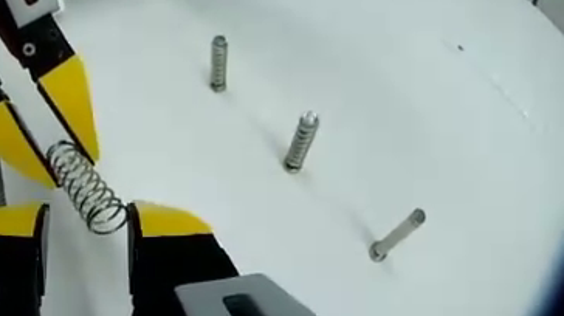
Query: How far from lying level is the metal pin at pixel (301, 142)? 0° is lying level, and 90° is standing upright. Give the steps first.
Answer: Ends: lower (289, 171); upper (313, 112)
Axis, upper to lower (right, down, forward): x=-0.22, y=0.57, z=0.79
Up: x=0.20, y=-0.57, z=-0.80
Result: 89°
